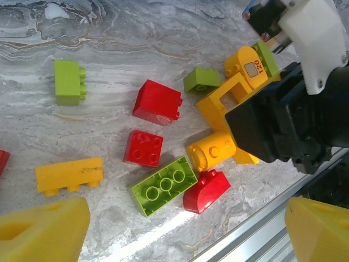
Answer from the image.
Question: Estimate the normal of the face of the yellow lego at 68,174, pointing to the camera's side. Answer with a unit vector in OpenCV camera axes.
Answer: [0.40, -0.16, -0.90]

